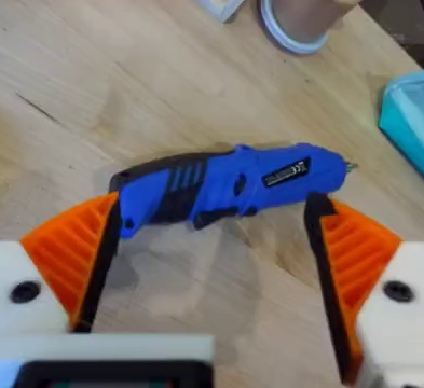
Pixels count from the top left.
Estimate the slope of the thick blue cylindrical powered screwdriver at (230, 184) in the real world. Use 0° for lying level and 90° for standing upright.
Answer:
3 degrees.
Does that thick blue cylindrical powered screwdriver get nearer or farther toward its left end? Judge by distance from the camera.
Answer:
Nearer.
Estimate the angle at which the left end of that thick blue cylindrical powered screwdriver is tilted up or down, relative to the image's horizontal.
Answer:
9 degrees down.
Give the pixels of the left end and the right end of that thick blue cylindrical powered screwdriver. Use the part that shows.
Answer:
(112, 203) and (352, 164)
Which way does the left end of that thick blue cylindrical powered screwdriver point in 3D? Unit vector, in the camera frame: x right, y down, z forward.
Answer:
[-0.89, 0.15, -0.44]
